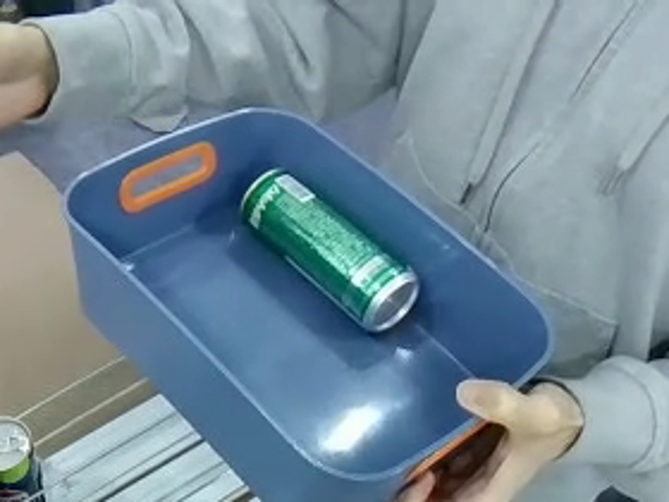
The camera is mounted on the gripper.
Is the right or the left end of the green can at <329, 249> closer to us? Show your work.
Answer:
Ends: right <404, 316>; left <252, 184>
Axis, left to right (right, down, forward): [0.67, 0.59, -0.45]
Result: the right end
